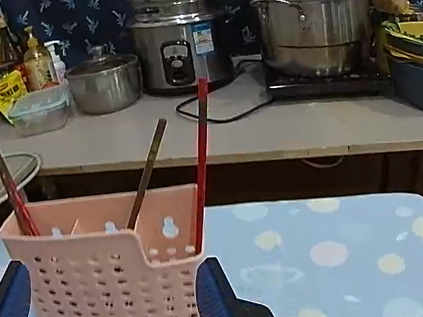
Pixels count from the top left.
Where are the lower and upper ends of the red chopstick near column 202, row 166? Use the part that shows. column 197, row 254 and column 203, row 77
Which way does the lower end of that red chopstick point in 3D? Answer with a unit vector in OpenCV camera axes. [-0.03, 0.98, 0.19]
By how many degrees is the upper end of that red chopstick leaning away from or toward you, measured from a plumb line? 15 degrees away
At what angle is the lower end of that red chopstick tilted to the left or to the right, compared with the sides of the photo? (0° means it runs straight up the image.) 2 degrees left
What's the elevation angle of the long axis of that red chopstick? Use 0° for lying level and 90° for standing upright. 72 degrees
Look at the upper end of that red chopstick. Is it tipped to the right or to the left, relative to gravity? Right
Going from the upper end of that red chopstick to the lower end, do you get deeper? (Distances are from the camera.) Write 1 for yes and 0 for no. 1
